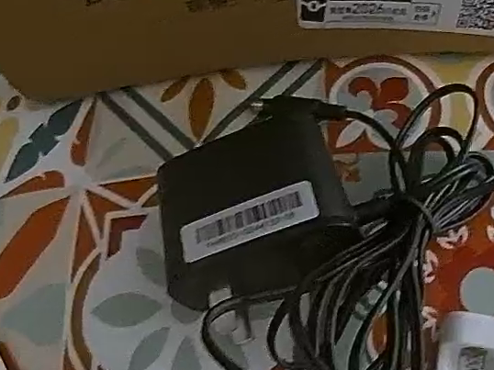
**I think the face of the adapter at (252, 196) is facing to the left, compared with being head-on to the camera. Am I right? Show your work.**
Normal (right, down, forward): x=-0.35, y=-0.53, z=-0.77
Result: Yes.

